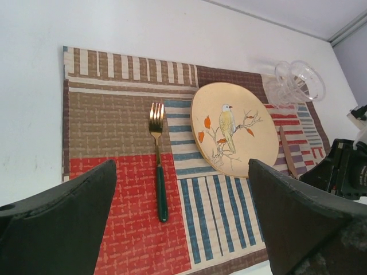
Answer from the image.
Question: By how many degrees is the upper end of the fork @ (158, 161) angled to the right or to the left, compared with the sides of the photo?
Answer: 5 degrees left

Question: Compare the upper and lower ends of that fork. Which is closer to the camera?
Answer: lower

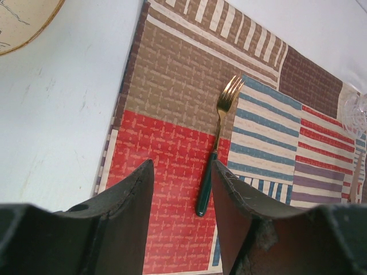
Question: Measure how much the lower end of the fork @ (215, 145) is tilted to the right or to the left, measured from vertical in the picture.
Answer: 13 degrees left

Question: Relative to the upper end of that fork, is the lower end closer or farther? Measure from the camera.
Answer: closer

